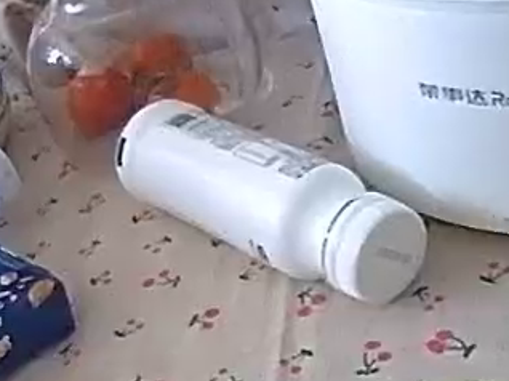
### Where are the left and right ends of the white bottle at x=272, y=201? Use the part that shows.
x=122, y=130 and x=421, y=275

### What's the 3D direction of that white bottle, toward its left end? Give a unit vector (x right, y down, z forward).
x=-0.64, y=-0.32, z=0.70

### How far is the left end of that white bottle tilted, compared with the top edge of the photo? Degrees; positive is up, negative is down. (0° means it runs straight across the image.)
26

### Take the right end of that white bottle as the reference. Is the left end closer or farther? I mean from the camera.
Farther

